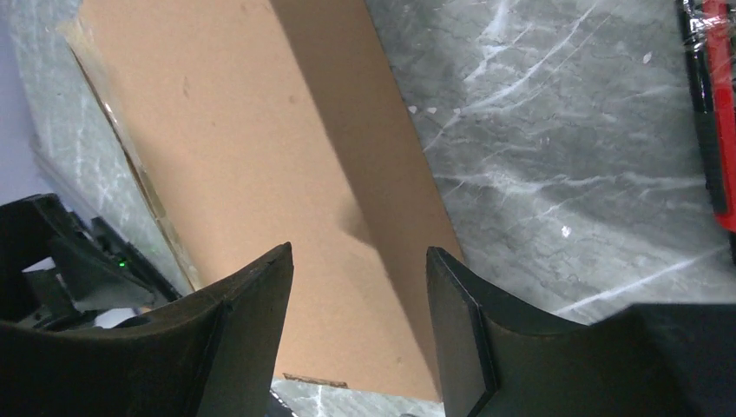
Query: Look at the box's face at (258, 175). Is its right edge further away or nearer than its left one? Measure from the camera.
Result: Nearer
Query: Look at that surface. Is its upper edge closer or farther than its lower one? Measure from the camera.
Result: Closer
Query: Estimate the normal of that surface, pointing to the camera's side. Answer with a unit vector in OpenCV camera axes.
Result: [-0.57, 0.35, -0.74]
